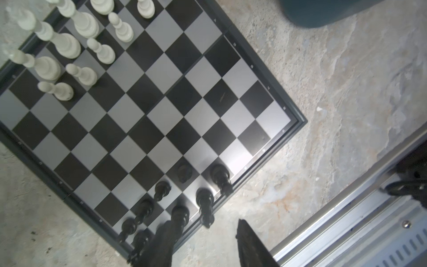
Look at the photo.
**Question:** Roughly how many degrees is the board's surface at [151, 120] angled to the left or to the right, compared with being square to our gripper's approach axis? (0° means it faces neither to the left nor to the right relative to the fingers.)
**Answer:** right by 2 degrees

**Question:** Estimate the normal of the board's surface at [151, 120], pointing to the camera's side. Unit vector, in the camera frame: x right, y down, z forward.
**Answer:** x=0.09, y=0.05, z=-0.99

